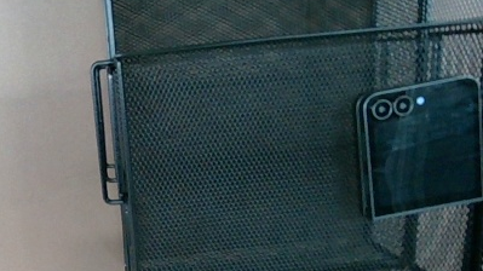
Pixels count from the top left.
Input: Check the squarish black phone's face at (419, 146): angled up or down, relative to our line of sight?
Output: Down.
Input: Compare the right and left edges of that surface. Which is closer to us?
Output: Left.
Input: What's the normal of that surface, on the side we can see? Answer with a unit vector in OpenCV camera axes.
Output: [0.27, 0.12, -0.95]
